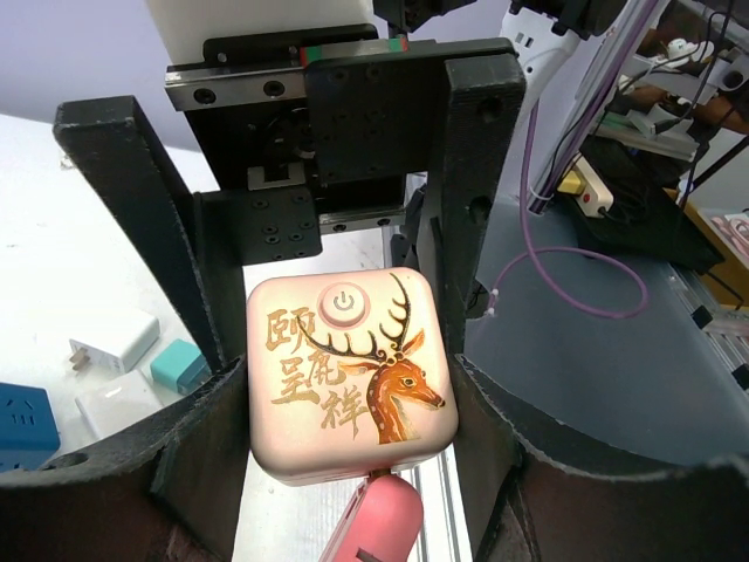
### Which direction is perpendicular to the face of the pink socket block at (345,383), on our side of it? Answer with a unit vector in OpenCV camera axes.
x=0.08, y=-0.44, z=-0.89

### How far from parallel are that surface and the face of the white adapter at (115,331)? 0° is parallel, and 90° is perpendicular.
22°

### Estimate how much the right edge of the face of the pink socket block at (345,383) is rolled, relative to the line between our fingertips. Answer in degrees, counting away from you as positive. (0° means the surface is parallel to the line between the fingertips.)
5

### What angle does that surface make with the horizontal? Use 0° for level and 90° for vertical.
22°

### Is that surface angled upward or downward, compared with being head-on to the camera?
Up

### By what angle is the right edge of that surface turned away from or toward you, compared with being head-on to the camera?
Away by 1°

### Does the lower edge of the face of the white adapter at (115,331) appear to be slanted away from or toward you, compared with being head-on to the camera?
Toward

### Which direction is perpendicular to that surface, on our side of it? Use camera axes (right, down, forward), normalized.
x=0.24, y=-0.70, z=-0.67

